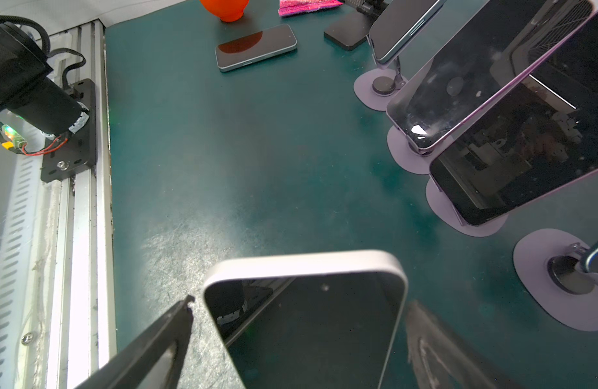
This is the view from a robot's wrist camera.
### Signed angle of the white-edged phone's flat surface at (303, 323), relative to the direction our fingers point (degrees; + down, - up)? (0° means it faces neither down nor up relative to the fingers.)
5

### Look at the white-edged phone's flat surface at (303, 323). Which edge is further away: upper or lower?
lower

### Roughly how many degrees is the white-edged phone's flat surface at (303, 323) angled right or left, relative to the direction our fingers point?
0 degrees

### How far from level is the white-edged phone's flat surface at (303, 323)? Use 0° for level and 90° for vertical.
59 degrees

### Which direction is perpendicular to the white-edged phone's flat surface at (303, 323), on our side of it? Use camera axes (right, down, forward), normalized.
[0.02, 0.55, -0.83]

